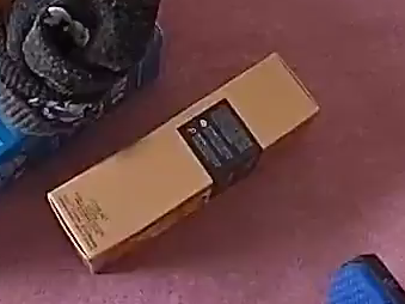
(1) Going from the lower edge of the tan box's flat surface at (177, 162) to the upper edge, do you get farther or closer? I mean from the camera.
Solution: Farther.
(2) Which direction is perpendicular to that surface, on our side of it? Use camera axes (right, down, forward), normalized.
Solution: [0.09, -0.31, -0.95]
